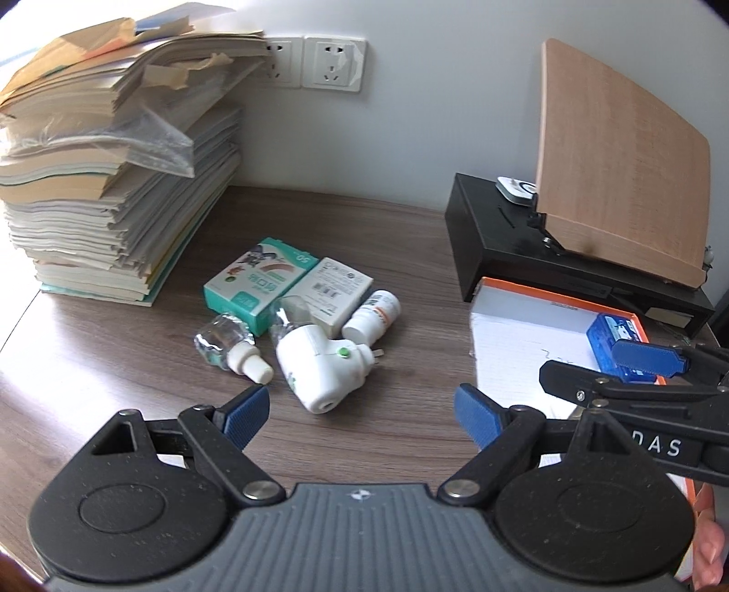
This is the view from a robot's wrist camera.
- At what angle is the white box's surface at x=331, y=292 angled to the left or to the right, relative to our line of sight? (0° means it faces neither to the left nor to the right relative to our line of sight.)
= Right by 7°.
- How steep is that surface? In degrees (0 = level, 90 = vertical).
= 2°.
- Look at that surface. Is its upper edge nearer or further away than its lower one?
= Further away.
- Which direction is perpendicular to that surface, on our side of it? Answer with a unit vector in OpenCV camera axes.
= (0.15, -0.70, -0.70)
